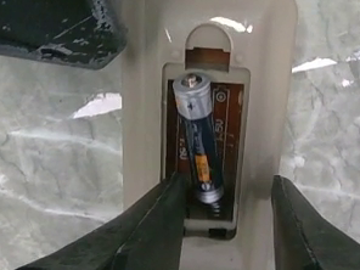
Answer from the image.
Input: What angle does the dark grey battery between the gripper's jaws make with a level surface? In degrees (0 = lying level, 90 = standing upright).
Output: 7 degrees
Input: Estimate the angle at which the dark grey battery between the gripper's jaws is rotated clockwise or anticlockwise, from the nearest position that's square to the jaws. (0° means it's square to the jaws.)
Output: Anticlockwise by 6 degrees
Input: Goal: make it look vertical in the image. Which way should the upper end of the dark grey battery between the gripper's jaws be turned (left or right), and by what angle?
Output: Turn it right by 9 degrees
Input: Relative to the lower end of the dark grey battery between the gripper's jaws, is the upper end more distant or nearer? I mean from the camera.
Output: Nearer
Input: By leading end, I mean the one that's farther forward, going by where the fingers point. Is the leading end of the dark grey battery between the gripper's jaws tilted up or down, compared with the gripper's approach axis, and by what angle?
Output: Up by 69 degrees
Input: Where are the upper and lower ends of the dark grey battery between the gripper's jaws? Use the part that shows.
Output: column 189, row 73 and column 212, row 213
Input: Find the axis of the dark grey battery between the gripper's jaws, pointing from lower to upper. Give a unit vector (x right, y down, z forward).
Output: x=-0.16, y=-0.87, z=-0.47
